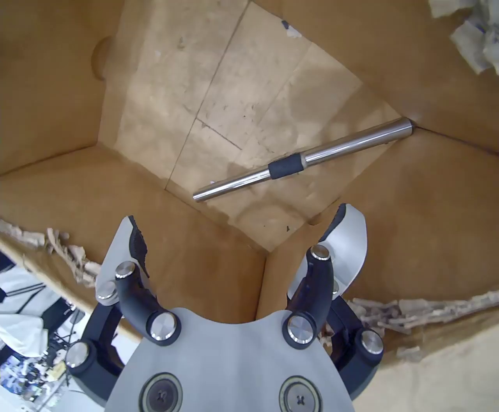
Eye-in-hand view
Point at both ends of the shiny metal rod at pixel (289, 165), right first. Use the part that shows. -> (412, 123) and (192, 198)
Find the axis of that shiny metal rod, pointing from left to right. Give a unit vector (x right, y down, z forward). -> (0.89, -0.25, -0.38)
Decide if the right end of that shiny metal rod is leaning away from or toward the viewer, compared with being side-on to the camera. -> Toward.
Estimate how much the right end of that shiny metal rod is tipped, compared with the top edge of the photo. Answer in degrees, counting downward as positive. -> -19
